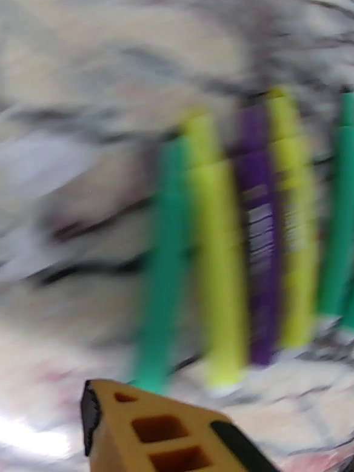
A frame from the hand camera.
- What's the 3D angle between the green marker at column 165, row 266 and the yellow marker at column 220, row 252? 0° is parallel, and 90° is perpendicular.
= 13 degrees
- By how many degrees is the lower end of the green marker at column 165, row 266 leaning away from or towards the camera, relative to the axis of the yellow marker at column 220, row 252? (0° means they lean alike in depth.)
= towards the camera by 3 degrees
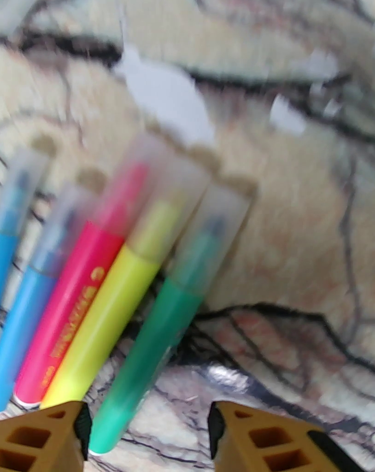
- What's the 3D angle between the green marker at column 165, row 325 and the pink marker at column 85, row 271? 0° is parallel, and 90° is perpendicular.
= 4 degrees
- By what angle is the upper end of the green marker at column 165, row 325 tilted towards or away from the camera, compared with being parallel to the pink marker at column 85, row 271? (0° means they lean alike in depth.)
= towards the camera by 1 degree
